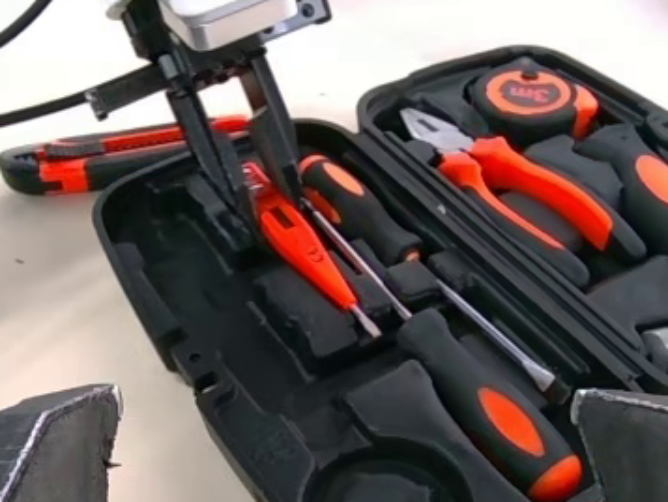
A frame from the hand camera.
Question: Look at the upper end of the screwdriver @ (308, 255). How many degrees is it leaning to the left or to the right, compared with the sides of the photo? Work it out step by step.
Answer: Ends: upper (239, 169); lower (375, 339)
Result: left by 39 degrees

